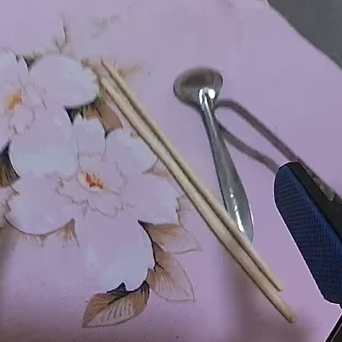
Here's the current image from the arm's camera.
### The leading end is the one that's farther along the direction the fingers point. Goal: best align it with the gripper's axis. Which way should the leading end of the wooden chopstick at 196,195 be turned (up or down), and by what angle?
Turn it down by 28°

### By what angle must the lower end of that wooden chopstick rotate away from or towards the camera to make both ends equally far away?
Turn it away from the camera by 19°

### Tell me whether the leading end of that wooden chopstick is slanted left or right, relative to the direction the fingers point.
Left

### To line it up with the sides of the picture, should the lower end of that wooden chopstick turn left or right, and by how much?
Turn it left by 38°

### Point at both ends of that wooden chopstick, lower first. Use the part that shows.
295,319 and 98,65

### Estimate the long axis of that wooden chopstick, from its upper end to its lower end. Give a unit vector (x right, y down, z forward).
[0.56, 0.75, -0.35]

